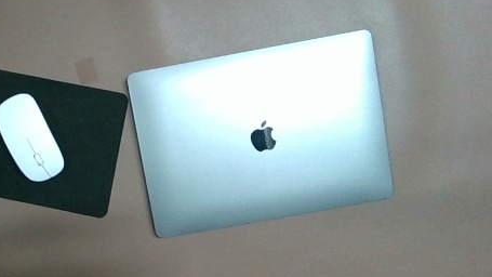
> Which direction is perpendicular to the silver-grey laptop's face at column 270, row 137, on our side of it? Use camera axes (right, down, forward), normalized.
[0.19, 0.02, -0.98]
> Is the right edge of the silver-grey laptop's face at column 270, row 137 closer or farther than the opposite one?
farther
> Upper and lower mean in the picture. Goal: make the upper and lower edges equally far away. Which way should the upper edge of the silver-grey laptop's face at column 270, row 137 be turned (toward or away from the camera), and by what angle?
turn it away from the camera by 1 degree
